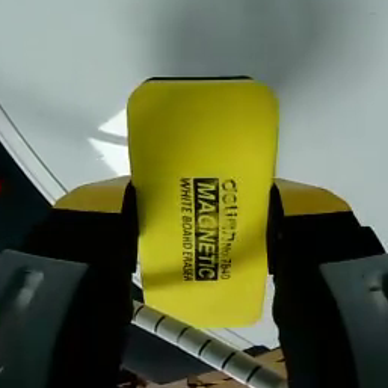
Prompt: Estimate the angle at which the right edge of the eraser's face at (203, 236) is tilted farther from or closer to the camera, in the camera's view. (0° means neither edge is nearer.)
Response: Closer to the camera by 1°.

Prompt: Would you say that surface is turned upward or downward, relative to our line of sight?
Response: Downward.

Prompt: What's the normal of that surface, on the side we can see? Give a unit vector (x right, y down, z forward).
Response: [-0.04, 0.41, -0.91]

